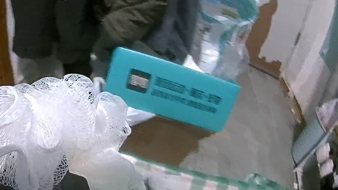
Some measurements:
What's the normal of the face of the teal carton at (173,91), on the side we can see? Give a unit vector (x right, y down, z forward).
(0.15, 0.41, -0.90)

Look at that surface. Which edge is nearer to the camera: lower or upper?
The upper edge.

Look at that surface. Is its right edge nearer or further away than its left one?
Further away.

